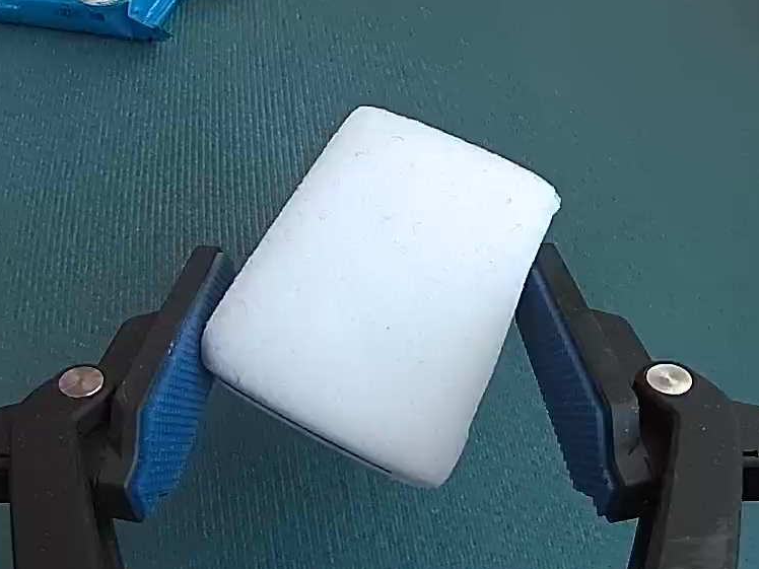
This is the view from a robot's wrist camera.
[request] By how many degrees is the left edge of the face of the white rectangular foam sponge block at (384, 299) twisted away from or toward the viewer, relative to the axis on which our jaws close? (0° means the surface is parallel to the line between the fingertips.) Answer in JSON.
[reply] {"direction": "toward", "degrees": 5}
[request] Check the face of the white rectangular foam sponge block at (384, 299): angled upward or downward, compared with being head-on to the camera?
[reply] Up.
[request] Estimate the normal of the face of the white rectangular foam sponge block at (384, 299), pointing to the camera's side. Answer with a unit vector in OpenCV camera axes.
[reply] (0.11, -0.34, -0.93)
